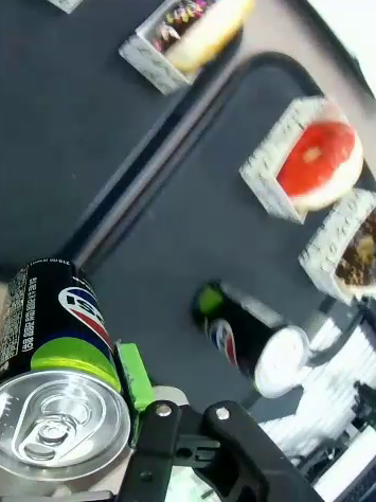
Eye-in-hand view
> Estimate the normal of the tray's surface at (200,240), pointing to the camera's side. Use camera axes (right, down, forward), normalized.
x=0.41, y=0.24, z=-0.88
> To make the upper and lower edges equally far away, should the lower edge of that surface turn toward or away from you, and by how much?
turn it 14° toward me
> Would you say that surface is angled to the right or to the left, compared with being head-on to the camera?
to the right
